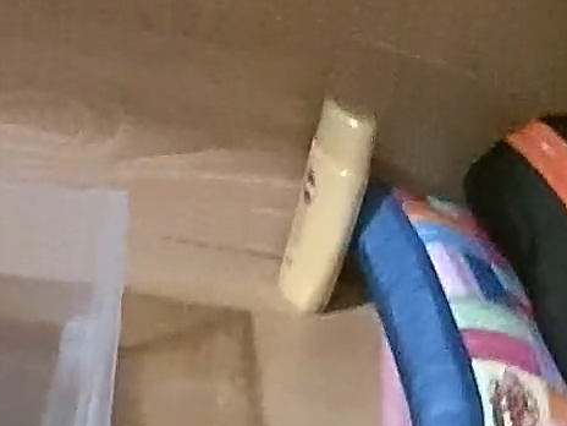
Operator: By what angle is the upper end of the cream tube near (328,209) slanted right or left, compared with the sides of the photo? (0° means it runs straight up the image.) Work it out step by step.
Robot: Ends: upper (353,107); lower (298,309)
Result: 15° right.
